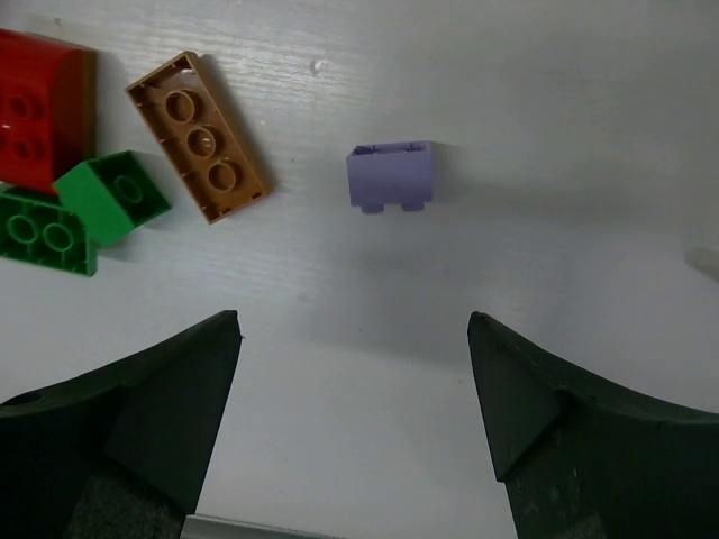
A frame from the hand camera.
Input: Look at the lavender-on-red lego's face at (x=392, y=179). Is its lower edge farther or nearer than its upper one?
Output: Farther
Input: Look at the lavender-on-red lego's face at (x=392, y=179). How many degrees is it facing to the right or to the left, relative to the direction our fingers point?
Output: 5° to the left
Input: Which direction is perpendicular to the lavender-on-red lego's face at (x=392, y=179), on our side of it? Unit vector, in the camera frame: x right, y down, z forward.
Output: (-0.10, 0.36, -0.93)
